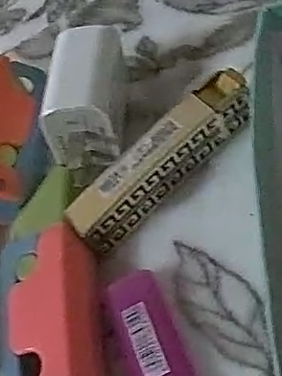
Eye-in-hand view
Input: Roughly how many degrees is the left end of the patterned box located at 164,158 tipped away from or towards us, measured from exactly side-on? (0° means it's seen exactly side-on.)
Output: towards us by 8 deg
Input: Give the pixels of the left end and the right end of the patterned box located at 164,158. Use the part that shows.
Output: 83,240 and 249,81
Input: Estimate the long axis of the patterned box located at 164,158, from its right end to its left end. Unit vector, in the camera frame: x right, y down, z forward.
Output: (-0.72, 0.69, -0.07)
